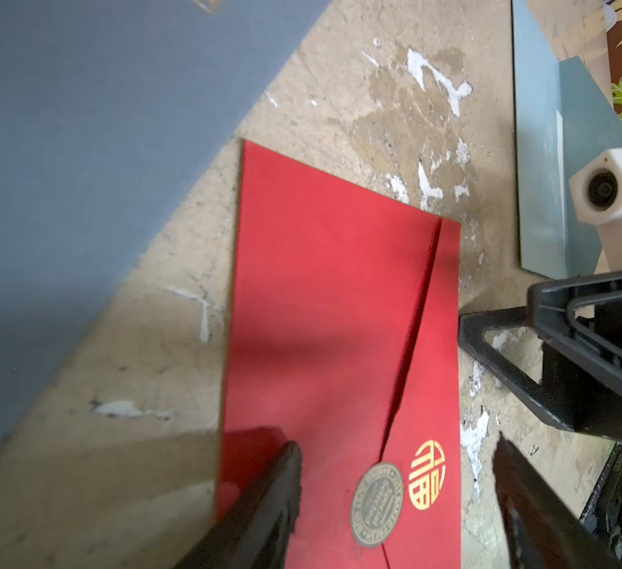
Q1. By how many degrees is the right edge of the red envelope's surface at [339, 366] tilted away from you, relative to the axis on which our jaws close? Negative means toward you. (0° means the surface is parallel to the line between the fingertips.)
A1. 46

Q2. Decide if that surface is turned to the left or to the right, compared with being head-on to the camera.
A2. To the right.

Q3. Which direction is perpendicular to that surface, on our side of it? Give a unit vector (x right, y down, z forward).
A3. (0.50, -0.07, -0.86)

